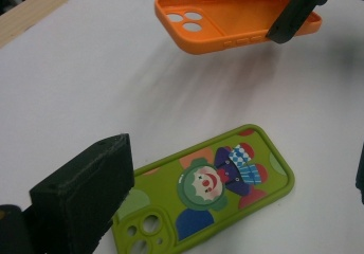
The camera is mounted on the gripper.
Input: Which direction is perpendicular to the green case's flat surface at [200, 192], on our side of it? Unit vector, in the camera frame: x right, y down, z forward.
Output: [-0.09, -0.55, -0.83]
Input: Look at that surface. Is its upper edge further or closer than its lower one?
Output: further
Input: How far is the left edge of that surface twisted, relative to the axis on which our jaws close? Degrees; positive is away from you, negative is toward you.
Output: -3
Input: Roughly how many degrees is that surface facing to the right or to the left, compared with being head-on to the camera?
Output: 2 degrees left
